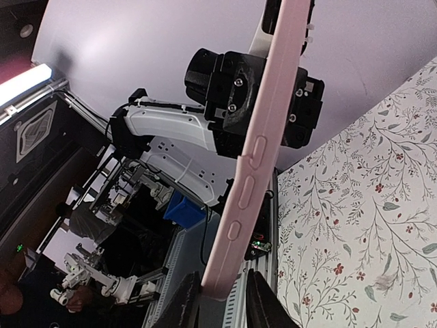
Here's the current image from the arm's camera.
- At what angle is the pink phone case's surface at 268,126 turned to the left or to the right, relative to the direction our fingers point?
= right by 3 degrees
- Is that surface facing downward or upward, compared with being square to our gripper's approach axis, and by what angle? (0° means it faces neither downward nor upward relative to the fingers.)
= up by 24 degrees
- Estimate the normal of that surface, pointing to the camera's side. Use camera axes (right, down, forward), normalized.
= x=0.04, y=0.02, z=-1.00
